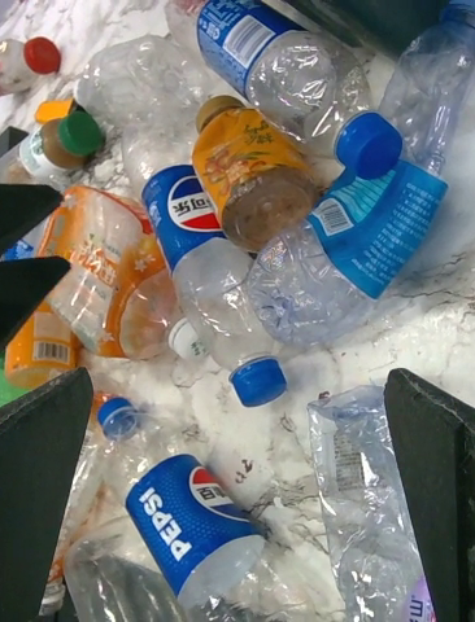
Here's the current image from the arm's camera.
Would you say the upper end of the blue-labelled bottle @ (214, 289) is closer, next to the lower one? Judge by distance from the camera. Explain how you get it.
Ends: upper (161, 170); lower (264, 403)
Axis, lower to upper (right, down, forward): [-0.40, -0.89, 0.21]
Result: No.
